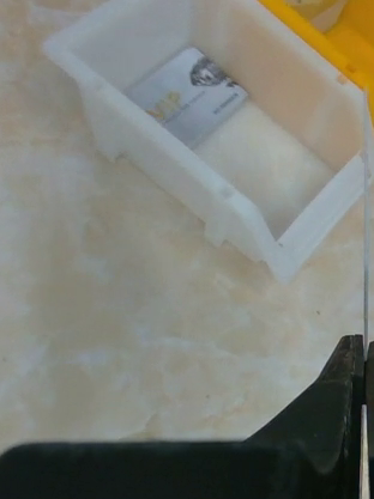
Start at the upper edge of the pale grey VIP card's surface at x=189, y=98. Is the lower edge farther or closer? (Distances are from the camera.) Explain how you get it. Normal (right, down, forward): (0.05, -0.31, -0.95)
Result: Closer
